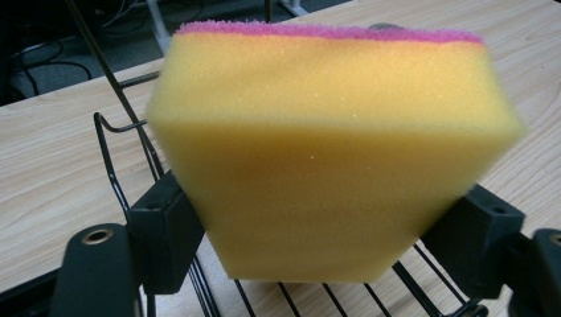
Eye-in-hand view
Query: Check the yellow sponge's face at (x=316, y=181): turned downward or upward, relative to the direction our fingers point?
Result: downward
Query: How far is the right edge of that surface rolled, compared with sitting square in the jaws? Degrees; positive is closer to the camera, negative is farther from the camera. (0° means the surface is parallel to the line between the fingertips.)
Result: 2
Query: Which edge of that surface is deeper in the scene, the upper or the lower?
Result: the lower edge
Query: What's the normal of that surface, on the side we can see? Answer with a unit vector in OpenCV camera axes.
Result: x=-0.04, y=0.80, z=-0.60
